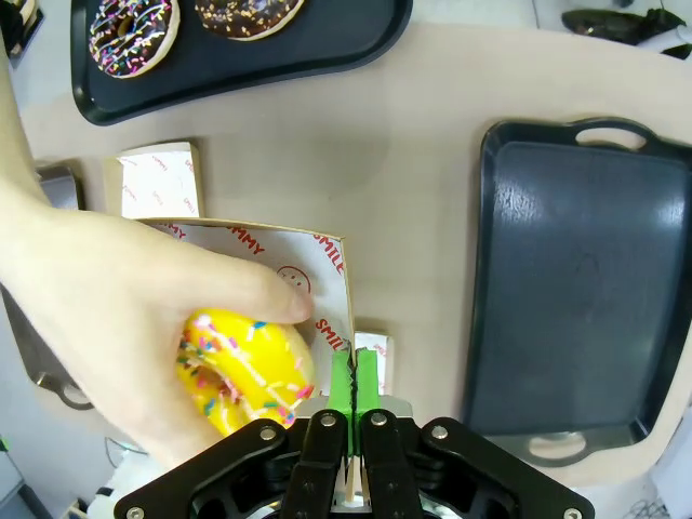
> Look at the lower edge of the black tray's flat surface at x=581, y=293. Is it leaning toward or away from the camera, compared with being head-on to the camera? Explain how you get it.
Normal (right, down, forward): x=-0.17, y=0.27, z=-0.95
Result: away
